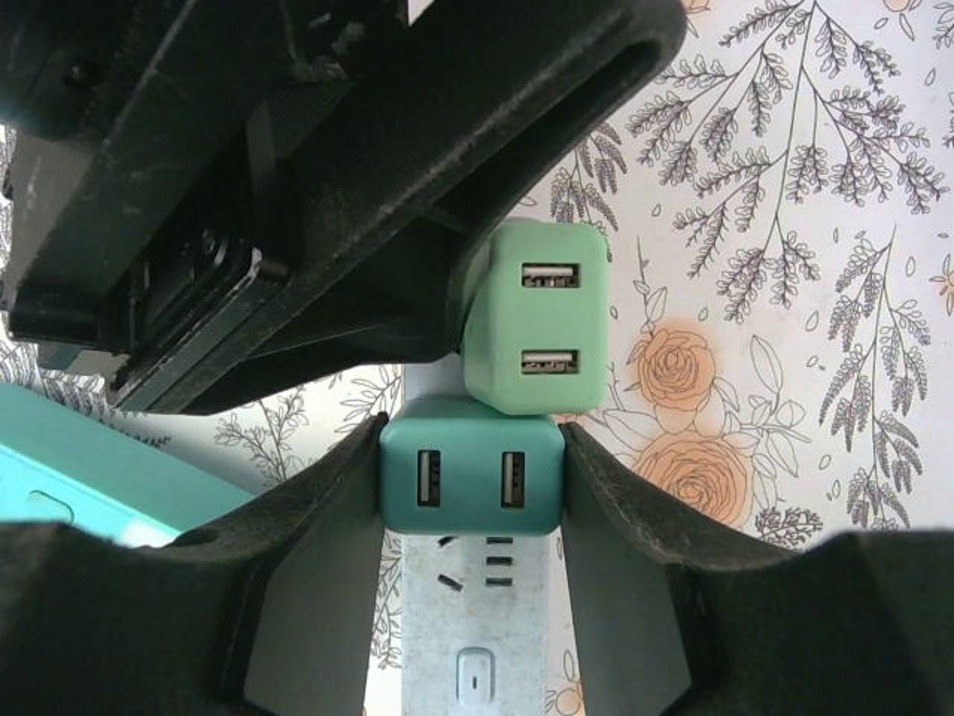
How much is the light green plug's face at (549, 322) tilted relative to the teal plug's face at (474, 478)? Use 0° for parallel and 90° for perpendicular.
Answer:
5 degrees
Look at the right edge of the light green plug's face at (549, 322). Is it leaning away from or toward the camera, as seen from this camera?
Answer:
away from the camera
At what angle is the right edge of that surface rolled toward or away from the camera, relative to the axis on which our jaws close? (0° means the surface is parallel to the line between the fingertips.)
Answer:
6 degrees away from the camera
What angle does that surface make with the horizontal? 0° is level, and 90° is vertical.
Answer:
6 degrees
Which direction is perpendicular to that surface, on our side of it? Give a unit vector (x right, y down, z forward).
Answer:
[0.09, 0.02, -1.00]
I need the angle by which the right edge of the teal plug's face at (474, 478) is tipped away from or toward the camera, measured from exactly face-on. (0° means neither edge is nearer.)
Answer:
0 degrees
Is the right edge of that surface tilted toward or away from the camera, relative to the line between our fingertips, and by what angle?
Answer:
1 degree away from the camera
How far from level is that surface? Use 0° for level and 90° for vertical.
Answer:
2 degrees
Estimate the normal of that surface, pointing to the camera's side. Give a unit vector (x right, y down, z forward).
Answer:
[0.01, 0.04, -1.00]
